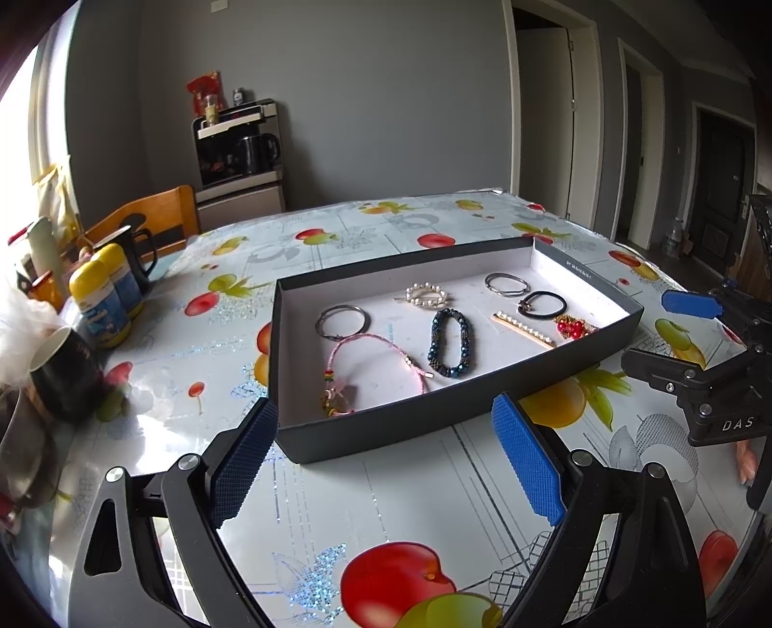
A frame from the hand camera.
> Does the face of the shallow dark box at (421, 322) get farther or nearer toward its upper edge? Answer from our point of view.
Farther
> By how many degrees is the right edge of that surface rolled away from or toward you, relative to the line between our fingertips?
Toward by 5°
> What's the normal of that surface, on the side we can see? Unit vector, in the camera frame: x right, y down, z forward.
x=-0.07, y=-0.81, z=-0.58
